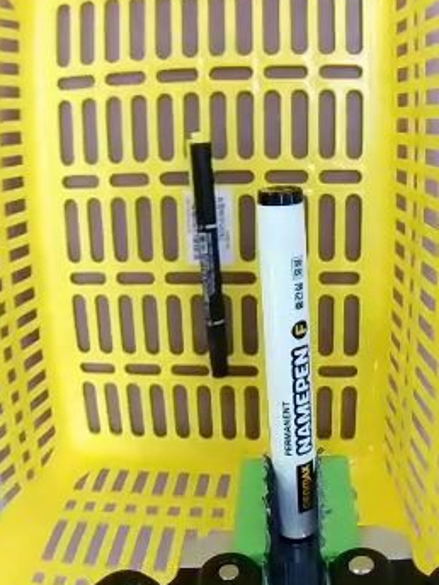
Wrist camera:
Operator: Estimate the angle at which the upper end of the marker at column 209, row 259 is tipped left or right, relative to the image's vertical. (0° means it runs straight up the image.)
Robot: left by 5°
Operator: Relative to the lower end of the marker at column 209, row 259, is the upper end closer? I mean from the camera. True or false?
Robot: true
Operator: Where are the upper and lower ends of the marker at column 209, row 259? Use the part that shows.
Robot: column 200, row 141 and column 220, row 377
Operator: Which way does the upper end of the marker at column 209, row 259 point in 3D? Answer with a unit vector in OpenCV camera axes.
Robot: (-0.08, -0.95, -0.29)
